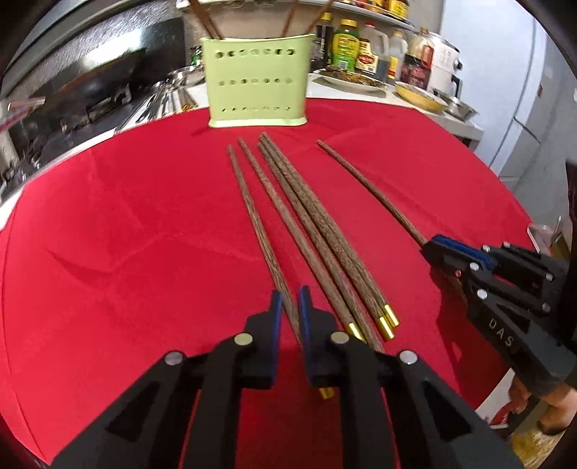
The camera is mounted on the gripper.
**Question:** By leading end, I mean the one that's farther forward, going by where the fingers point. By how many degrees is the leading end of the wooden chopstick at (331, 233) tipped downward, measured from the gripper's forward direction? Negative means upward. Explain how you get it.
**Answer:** Ends: upper (261, 134); lower (393, 337)
Axis, lower to upper (right, down, forward): [-0.38, -0.73, 0.56]
Fingers: [-0.01, -0.23, 0.97]
Result: -39

